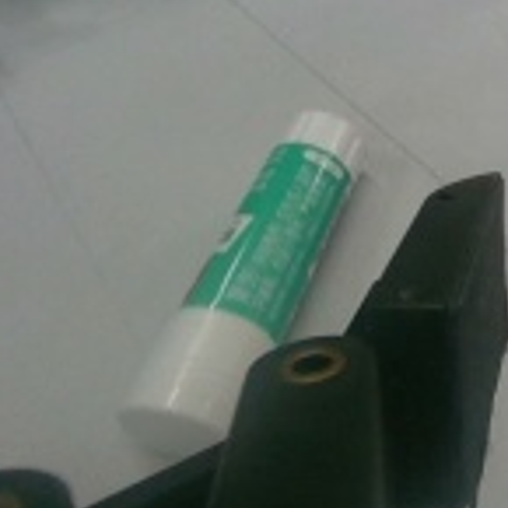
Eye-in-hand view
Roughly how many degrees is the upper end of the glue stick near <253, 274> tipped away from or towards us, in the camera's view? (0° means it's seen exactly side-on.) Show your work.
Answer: Ends: upper <341, 118>; lower <155, 451>
Axis, lower to upper (right, down, forward): [0.40, -0.76, 0.52]
Result: away from us by 31°
